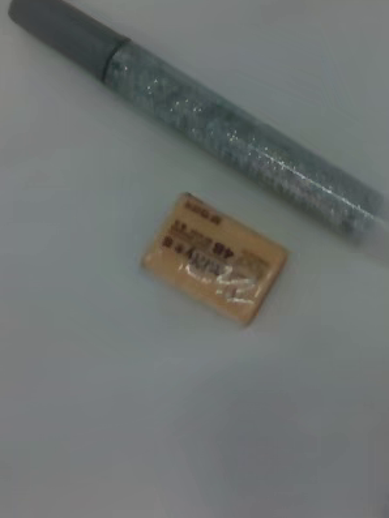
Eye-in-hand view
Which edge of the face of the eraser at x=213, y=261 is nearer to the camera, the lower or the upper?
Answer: The lower edge
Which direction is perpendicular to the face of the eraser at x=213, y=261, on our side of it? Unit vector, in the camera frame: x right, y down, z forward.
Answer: (-0.09, -0.18, -0.98)
